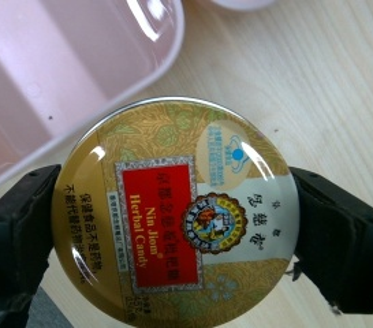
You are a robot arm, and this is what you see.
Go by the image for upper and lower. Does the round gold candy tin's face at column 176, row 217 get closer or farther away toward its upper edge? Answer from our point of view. closer
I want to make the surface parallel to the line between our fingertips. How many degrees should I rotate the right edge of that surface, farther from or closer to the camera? turn it 3° farther from the camera
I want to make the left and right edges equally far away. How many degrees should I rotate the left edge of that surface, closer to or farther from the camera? turn it 4° farther from the camera
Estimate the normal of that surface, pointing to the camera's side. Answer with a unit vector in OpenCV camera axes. [0.11, 0.17, -0.98]
